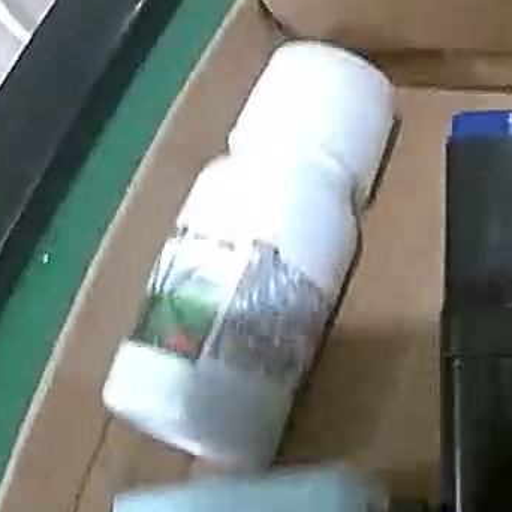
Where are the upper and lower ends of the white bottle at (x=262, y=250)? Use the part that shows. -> (x=343, y=50) and (x=189, y=452)
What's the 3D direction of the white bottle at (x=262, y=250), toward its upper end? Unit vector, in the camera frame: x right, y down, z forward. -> [0.34, -0.89, 0.29]
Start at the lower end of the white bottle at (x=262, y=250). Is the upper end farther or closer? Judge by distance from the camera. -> Farther
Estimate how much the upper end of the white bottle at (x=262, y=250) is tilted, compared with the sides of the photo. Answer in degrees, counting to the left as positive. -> -21
